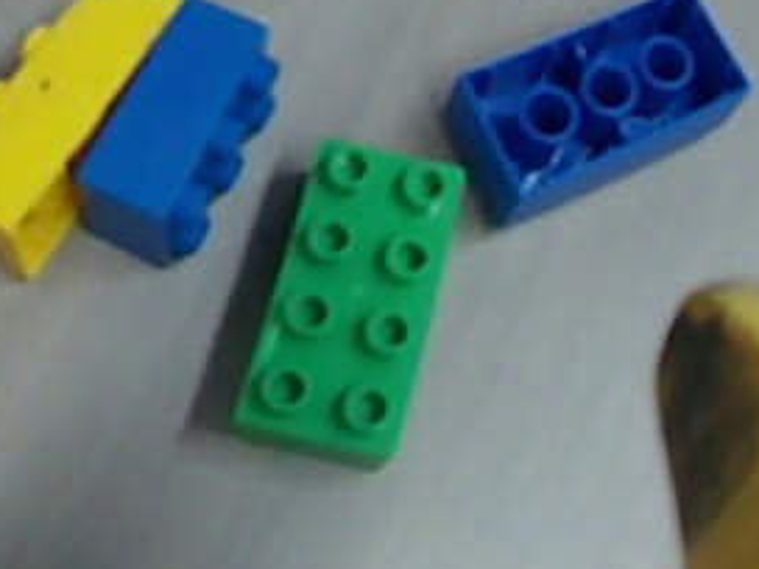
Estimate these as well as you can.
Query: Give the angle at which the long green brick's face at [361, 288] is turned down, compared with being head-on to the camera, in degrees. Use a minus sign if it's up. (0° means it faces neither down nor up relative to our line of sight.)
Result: -18
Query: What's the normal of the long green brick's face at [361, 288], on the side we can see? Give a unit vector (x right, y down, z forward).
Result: x=0.11, y=-0.31, z=-0.94
